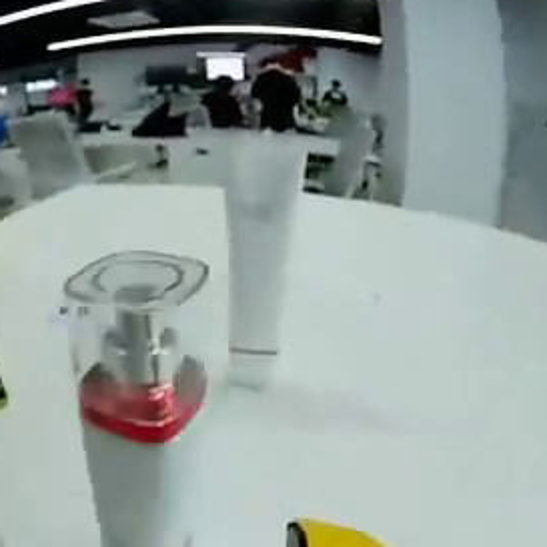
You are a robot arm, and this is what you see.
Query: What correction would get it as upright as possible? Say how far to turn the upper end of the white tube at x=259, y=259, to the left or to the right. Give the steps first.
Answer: Ends: upper x=260, y=133; lower x=248, y=385
Axis, lower to upper (right, down, forward): x=0.08, y=-0.94, z=-0.33
Up: x=0.09, y=-0.92, z=-0.38
Result: turn it 1° to the right
